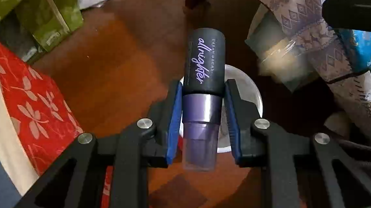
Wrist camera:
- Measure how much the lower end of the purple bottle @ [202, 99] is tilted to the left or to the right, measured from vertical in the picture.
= To the left by 4 degrees
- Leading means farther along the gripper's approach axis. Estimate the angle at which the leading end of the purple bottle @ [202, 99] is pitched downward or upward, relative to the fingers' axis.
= Upward by 49 degrees
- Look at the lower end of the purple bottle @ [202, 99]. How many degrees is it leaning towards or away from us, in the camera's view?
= Towards us by 8 degrees
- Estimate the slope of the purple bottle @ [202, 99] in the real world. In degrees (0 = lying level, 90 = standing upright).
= 3 degrees
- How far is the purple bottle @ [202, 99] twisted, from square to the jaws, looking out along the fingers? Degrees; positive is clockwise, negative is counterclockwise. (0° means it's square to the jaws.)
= 5
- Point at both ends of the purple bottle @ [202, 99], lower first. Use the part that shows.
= [197, 170] and [207, 28]
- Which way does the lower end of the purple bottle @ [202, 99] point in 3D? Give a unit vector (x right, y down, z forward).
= [-0.10, 0.99, -0.10]
